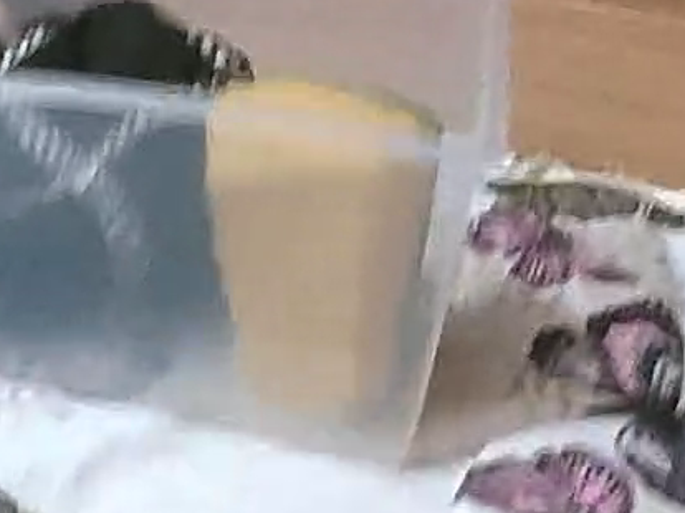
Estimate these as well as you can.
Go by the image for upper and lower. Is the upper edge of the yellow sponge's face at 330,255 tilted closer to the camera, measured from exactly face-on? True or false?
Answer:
true
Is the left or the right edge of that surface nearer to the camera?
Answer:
right
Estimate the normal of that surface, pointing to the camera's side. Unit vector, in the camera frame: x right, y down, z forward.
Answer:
[-0.17, 0.51, -0.84]
